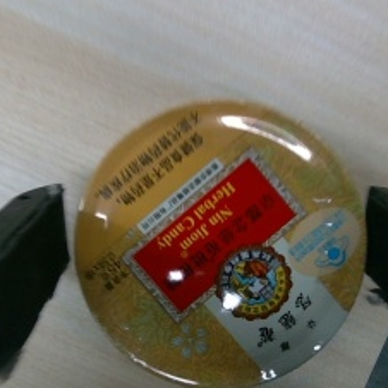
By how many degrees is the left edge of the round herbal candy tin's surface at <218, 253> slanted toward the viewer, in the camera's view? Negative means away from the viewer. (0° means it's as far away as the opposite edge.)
8
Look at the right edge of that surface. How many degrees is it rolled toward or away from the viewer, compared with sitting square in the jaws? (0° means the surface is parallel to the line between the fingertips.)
1 deg away from the viewer.
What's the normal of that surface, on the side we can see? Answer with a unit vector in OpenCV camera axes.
x=0.07, y=0.06, z=-1.00
